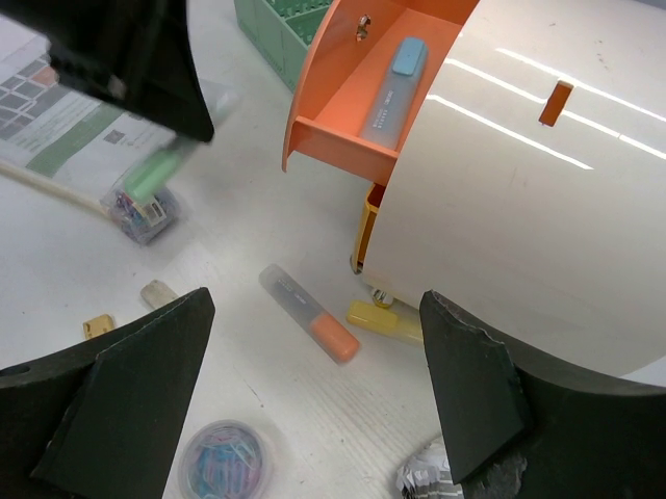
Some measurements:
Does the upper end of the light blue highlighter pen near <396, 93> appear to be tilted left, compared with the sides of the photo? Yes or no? No
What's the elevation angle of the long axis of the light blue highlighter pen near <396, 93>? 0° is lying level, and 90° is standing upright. 2 degrees
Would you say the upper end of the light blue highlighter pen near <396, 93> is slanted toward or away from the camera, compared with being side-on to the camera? Away
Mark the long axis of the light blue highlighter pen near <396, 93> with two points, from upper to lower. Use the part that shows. <416, 37> and <377, 144>
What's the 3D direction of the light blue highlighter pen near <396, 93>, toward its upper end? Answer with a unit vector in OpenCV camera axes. [0.31, -0.83, 0.47]
